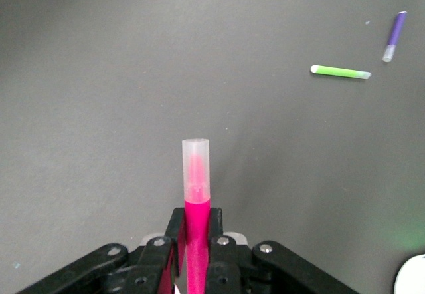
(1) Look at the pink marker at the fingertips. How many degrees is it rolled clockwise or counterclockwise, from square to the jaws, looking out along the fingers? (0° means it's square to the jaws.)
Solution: 0°
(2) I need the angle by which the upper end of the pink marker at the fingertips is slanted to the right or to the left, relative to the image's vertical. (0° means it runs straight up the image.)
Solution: left by 1°
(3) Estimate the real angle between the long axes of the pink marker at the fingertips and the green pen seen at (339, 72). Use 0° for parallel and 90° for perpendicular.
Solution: 87°
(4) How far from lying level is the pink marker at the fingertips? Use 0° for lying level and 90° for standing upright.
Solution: 7°
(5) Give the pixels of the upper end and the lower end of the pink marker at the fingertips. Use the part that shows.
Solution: (196, 139) and (198, 293)
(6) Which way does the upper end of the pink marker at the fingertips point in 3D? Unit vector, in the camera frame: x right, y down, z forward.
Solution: (-0.02, -1.00, -0.02)
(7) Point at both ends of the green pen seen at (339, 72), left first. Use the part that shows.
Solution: (310, 68) and (370, 75)
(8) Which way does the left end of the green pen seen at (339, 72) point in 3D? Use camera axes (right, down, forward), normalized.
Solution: (-0.97, -0.02, -0.24)
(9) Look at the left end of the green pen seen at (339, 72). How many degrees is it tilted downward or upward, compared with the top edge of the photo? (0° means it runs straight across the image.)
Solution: up by 7°
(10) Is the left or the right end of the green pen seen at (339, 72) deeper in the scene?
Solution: right
